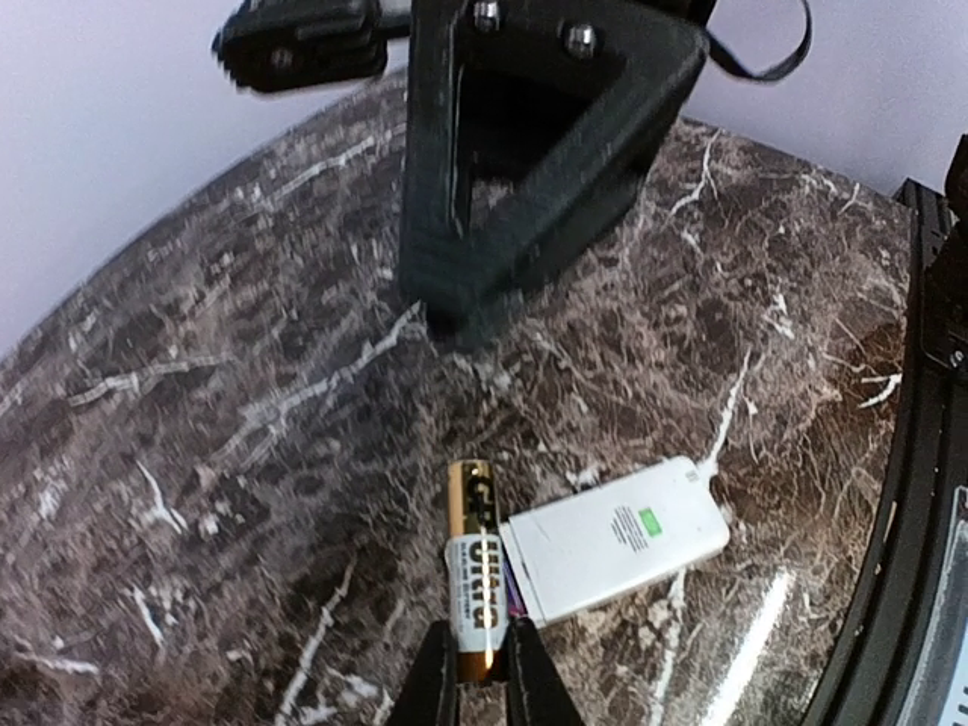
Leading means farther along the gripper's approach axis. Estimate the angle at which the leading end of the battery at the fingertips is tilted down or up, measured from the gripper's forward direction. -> 33 degrees up
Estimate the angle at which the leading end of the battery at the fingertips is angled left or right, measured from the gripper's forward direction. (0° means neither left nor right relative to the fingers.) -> 2 degrees left
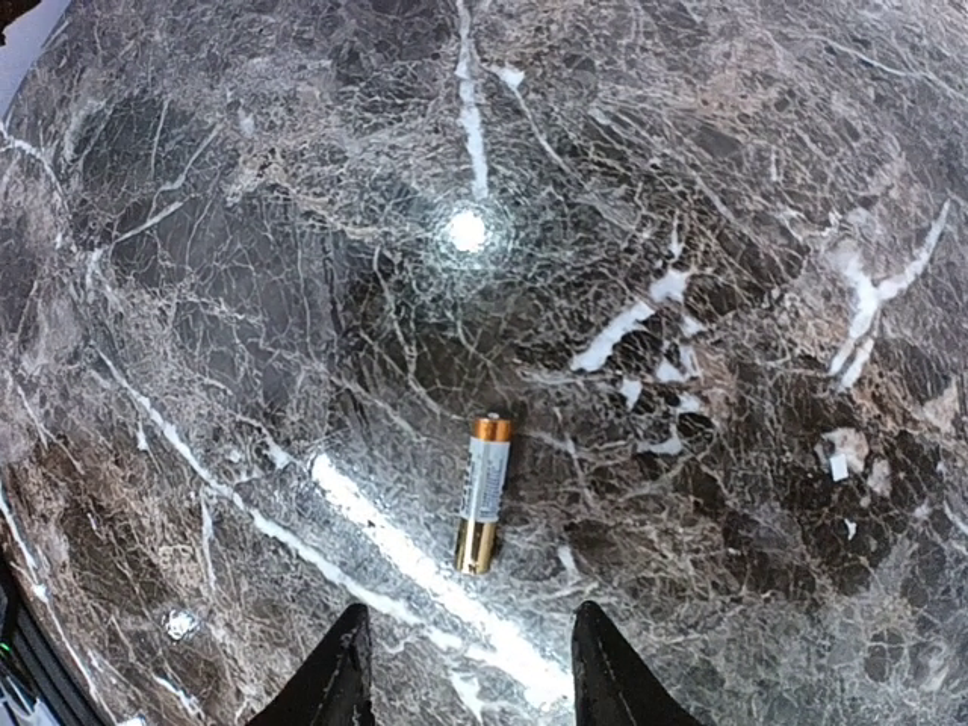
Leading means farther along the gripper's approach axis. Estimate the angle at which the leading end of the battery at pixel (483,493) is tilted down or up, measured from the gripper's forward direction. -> 65 degrees up
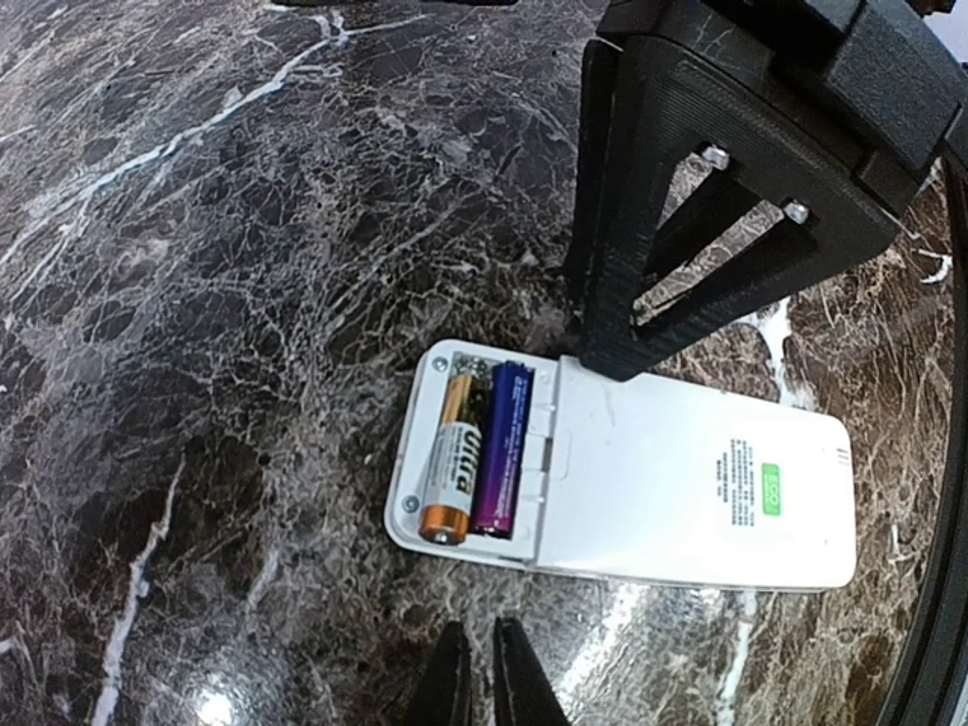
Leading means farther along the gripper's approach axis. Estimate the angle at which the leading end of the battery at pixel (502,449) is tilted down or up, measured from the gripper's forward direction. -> 42 degrees up
